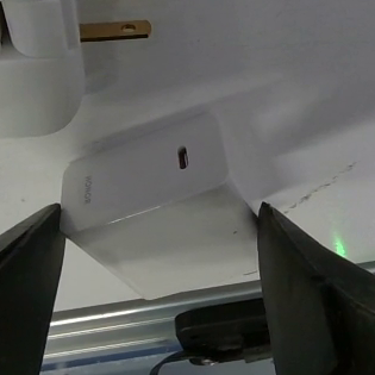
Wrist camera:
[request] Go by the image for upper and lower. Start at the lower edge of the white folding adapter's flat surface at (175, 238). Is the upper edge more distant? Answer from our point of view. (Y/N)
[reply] N
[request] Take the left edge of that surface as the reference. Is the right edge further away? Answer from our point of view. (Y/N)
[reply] Y
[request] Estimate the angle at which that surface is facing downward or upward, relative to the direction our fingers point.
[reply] 0 degrees
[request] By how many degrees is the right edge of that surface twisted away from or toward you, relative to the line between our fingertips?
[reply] 7 degrees away from me
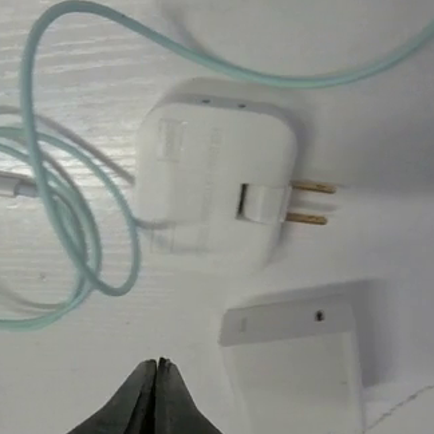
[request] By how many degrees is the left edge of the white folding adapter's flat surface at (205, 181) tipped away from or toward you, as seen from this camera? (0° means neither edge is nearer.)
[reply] 5 degrees away from me
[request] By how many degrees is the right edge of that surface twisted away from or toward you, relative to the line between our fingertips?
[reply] 7 degrees toward me
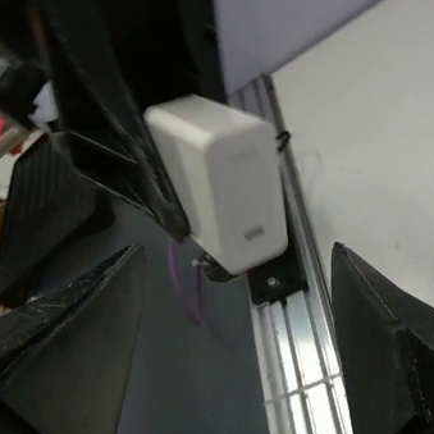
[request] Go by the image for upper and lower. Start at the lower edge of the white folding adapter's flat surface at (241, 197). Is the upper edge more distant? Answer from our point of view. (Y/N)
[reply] N
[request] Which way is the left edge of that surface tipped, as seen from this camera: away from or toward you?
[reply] toward me
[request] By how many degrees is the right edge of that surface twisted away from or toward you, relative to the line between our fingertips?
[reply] 25 degrees away from me
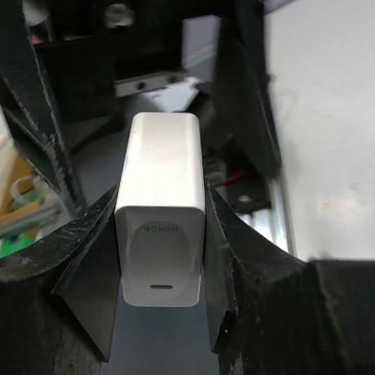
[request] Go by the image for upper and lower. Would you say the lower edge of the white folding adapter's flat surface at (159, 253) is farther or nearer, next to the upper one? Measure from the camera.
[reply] farther
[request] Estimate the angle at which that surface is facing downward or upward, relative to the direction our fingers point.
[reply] 19 degrees upward
